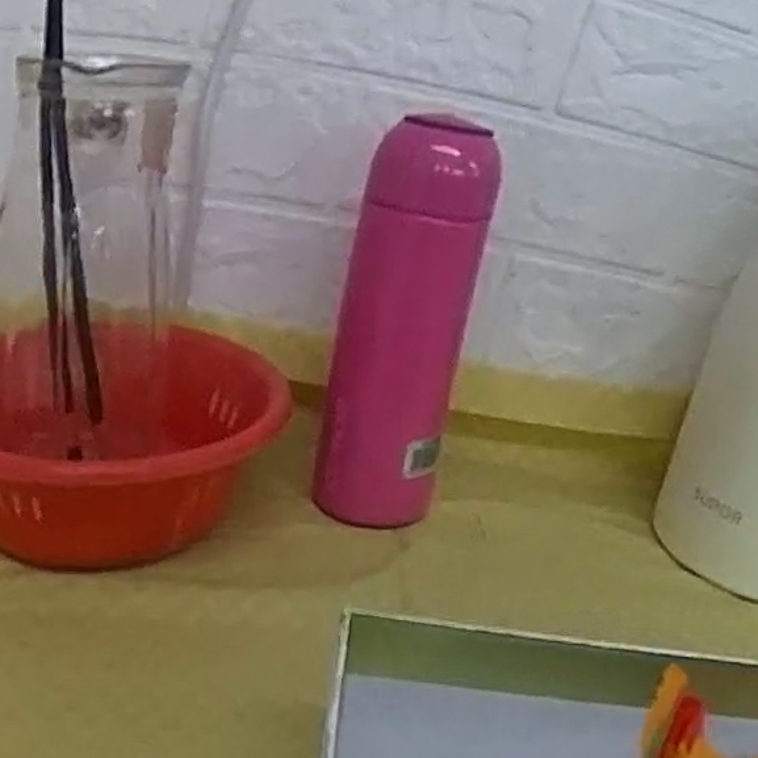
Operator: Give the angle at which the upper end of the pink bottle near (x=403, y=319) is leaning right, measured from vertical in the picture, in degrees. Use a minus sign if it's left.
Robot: 11
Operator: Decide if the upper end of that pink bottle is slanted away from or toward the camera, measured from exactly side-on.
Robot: toward the camera
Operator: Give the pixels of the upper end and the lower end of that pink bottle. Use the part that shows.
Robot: (x=450, y=115) and (x=369, y=526)
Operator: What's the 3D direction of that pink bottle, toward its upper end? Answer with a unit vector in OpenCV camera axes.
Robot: (0.15, -0.94, -0.30)
